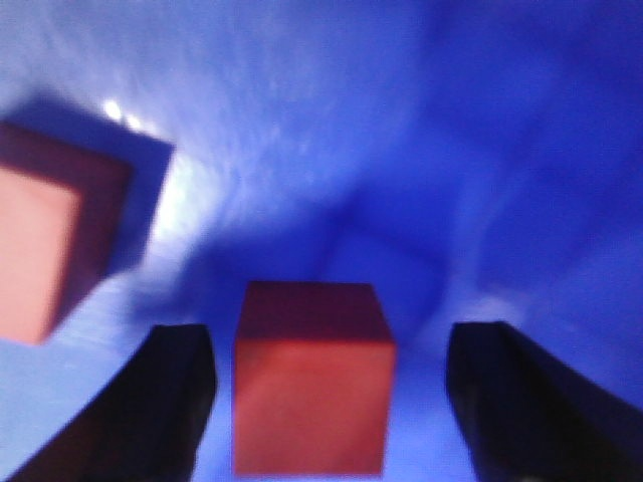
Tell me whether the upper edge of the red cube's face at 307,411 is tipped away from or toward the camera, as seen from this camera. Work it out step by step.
Normal (right, down, forward): [0.02, 0.33, -0.94]
Result: Toward.
